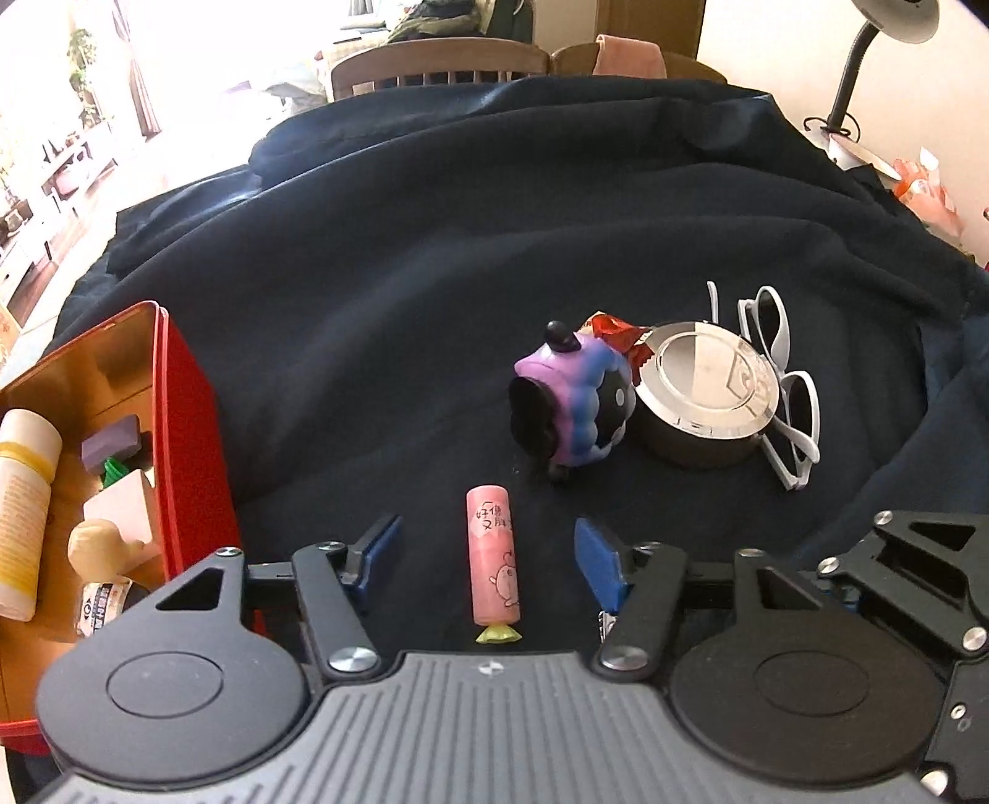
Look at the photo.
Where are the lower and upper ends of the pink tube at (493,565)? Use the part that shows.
(499,644) and (487,485)
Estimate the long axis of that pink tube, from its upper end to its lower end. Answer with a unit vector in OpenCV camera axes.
[0.07, 0.83, -0.55]
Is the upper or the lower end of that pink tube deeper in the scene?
upper
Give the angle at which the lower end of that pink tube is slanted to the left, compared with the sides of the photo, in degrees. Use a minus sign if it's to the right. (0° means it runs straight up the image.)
-4
